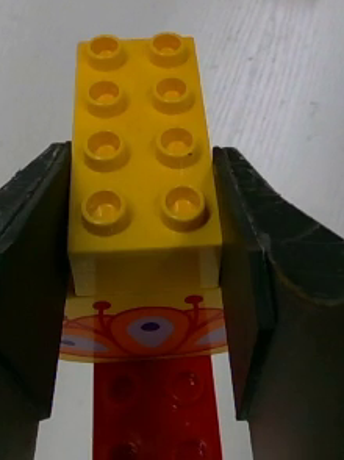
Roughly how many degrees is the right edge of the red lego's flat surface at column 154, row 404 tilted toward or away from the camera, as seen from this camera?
toward the camera by 3 degrees
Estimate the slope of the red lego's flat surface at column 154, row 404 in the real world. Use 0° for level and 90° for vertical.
30 degrees
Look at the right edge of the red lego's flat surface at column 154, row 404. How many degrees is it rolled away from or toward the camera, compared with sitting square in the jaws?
toward the camera by 1 degree
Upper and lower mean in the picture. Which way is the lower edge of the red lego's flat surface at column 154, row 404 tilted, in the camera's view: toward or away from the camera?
toward the camera
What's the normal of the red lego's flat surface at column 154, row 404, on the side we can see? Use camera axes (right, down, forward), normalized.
x=-0.02, y=-0.53, z=-0.85
